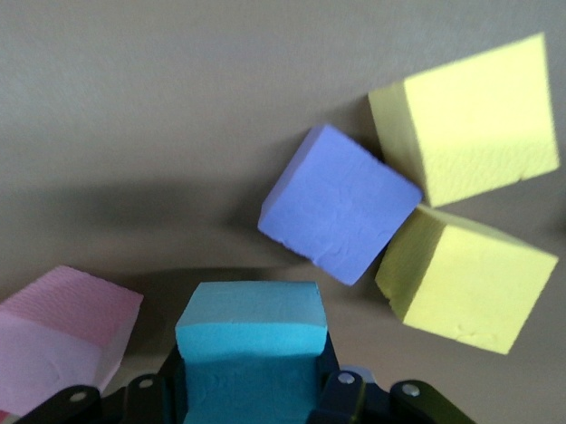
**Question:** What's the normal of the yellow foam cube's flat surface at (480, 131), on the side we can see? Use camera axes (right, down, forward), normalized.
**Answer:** x=0.03, y=0.21, z=-0.98

